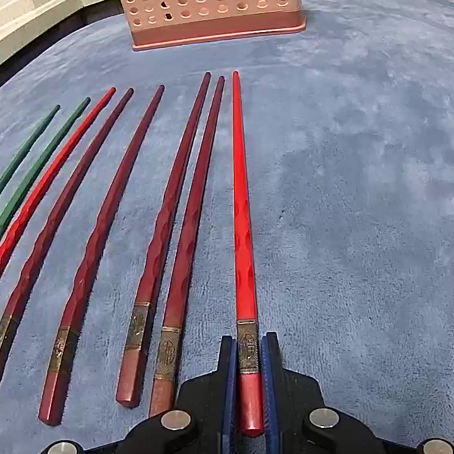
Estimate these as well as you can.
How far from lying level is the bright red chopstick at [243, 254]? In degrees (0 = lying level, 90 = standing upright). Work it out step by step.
Ends: lower [252, 436]; upper [235, 71]
Axis, upper to lower (right, down, forward): (0.01, 0.73, -0.68)
Up: (-0.19, -0.66, -0.73)
Result: 1°

